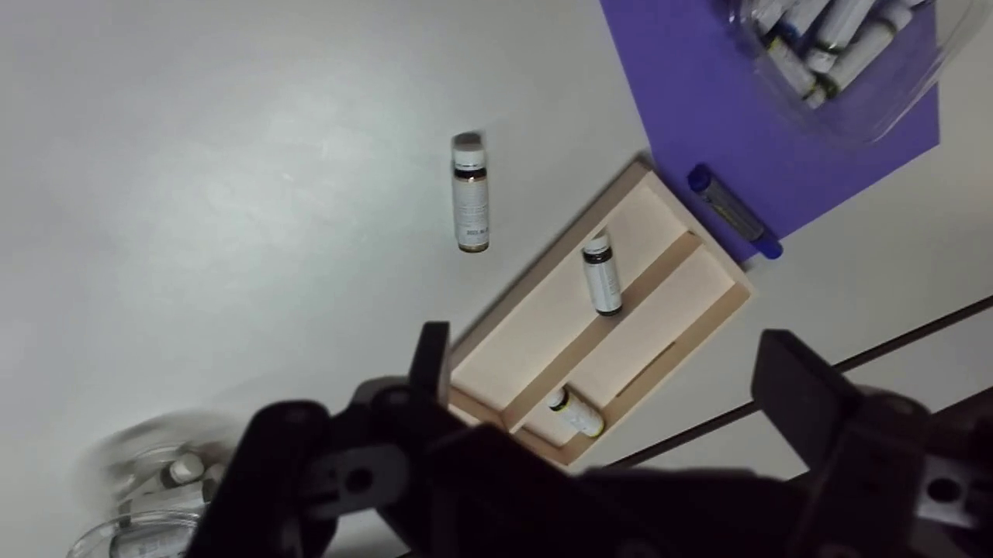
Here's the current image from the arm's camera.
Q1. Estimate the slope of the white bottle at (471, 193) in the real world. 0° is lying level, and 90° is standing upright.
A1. 1°

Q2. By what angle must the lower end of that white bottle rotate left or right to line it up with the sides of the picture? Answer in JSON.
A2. {"turn": "left", "degrees": 2}

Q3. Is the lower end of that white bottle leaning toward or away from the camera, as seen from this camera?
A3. Away

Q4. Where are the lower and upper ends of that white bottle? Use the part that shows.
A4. (473, 252) and (469, 132)

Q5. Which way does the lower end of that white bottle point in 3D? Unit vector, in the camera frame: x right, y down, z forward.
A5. (0.01, 0.88, 0.47)

